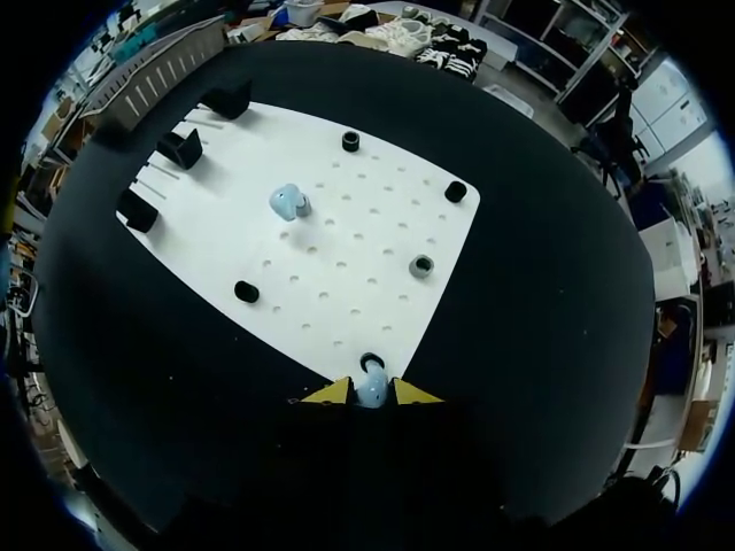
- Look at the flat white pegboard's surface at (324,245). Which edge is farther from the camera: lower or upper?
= the upper edge
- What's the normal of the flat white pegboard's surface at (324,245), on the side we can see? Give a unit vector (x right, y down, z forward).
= [0.07, -0.21, -0.98]
